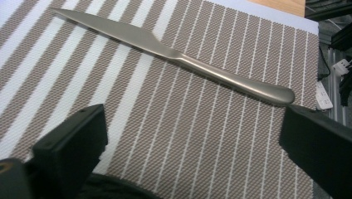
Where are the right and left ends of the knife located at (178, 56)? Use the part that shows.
(290, 105) and (52, 2)
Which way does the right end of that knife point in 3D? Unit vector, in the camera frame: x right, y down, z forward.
x=0.91, y=0.41, z=-0.06
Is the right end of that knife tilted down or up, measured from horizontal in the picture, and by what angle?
23 deg down
